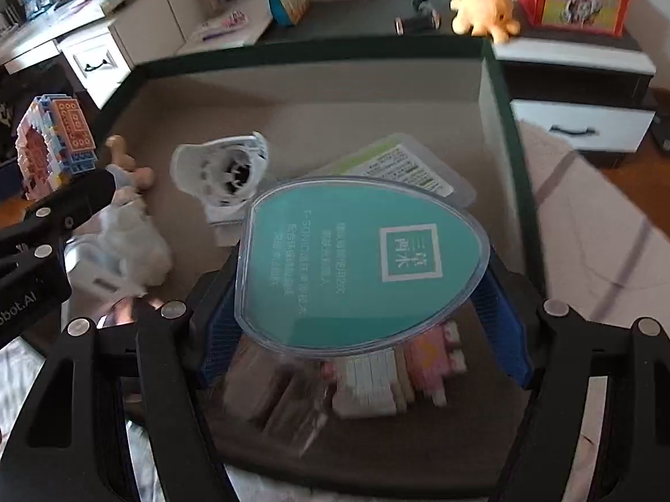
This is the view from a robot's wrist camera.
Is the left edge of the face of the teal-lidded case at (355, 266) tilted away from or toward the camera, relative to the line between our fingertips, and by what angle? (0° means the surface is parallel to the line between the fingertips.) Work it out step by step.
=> Normal (right, down, forward): (-0.13, -0.34, -0.93)
Line between the fingertips: (1.00, 0.01, -0.07)
Result: away by 4°
